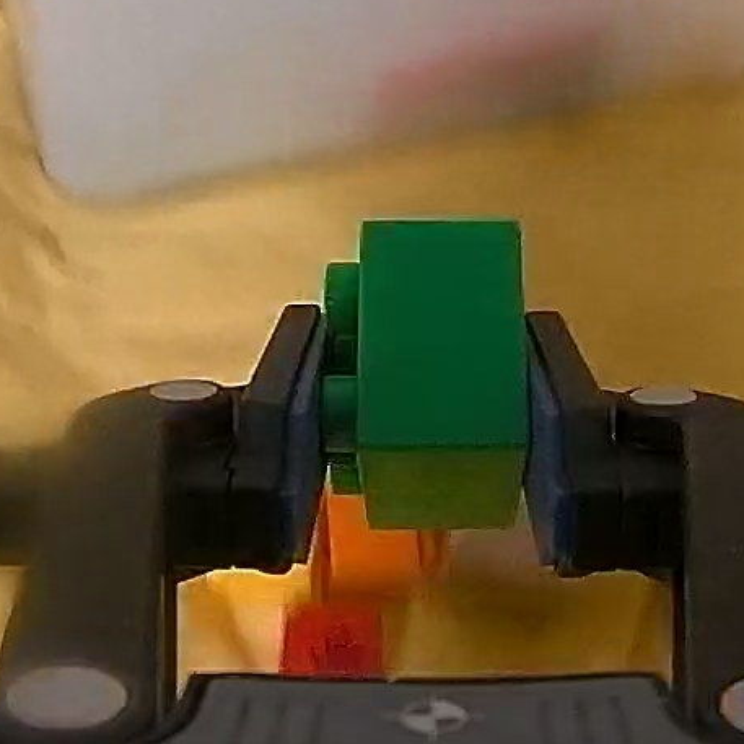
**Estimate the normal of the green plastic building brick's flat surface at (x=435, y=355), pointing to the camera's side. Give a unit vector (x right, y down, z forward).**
x=-0.11, y=-0.42, z=-0.90

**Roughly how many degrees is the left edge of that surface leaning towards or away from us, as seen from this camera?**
Away by 4°.

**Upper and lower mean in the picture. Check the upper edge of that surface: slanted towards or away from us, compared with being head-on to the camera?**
Away.

